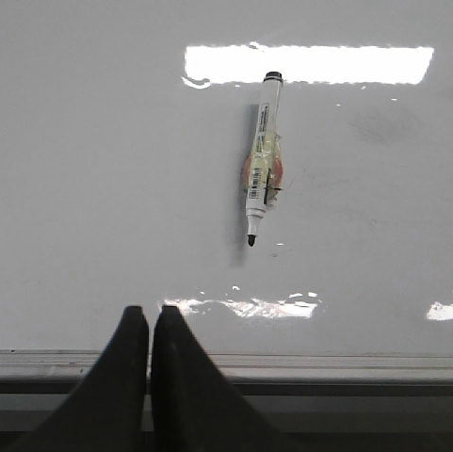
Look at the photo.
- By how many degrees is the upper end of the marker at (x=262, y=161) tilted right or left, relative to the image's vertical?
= right by 7°
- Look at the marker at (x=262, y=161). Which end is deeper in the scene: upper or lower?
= upper
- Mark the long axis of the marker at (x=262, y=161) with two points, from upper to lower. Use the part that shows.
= (x=273, y=71) and (x=253, y=246)
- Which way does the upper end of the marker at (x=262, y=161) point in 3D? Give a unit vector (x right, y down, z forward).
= (0.12, -0.97, 0.20)
